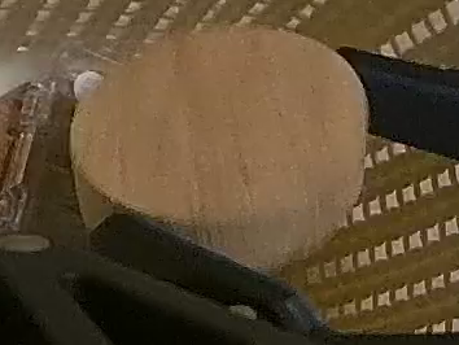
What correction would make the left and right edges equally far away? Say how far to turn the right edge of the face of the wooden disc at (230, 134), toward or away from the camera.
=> turn it 9 degrees toward the camera
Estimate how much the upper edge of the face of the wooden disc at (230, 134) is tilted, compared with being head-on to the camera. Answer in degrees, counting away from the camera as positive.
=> 32
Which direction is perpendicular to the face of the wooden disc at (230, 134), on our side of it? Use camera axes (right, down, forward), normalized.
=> x=0.14, y=-0.49, z=-0.86
